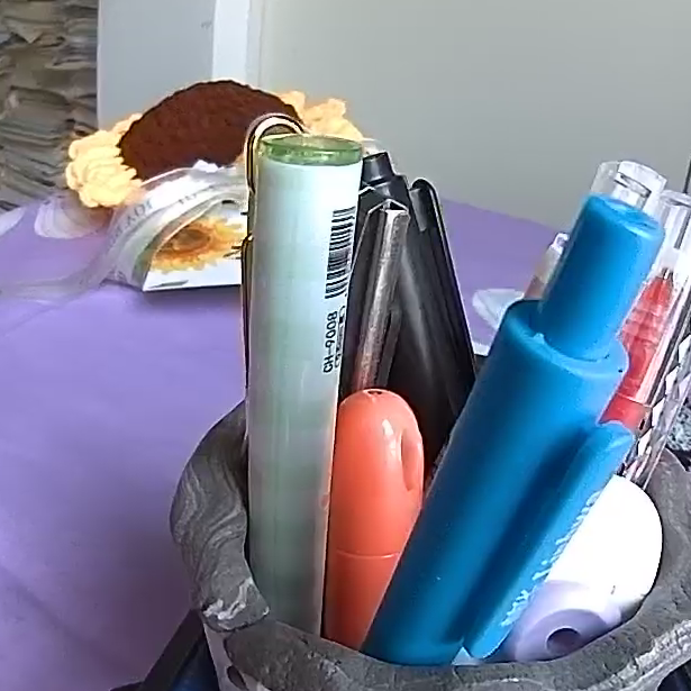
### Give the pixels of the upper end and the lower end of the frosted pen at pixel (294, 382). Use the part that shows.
(314, 134) and (286, 631)

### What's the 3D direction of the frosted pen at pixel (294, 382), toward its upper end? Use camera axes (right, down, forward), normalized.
[0.09, -0.89, -0.44]

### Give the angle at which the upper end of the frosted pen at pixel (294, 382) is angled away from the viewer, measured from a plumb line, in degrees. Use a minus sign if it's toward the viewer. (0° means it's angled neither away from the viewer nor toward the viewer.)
3

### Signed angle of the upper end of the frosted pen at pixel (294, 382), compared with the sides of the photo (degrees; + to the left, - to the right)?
-3

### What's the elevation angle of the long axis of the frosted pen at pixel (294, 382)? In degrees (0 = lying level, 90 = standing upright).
86°

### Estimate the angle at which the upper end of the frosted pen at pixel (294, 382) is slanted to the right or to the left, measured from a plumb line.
right by 3°

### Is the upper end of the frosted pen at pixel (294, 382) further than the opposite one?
no

